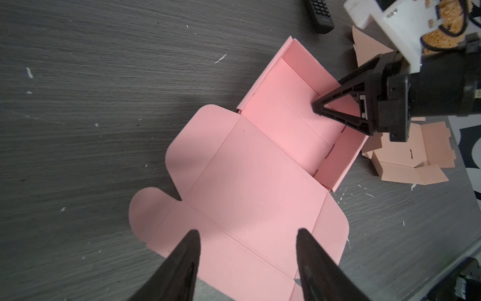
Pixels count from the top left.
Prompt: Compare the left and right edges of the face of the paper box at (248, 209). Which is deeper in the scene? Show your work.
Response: Normal (right, down, forward): x=0.33, y=-0.09, z=-0.94
Result: Right

